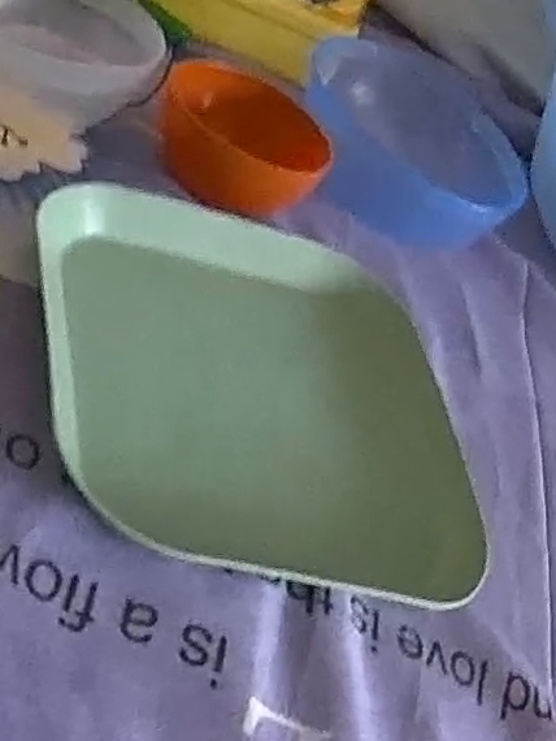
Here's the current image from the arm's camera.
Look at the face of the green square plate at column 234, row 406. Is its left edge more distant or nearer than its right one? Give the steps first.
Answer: Normal (right, down, forward): x=0.44, y=-0.66, z=-0.61
Result: nearer
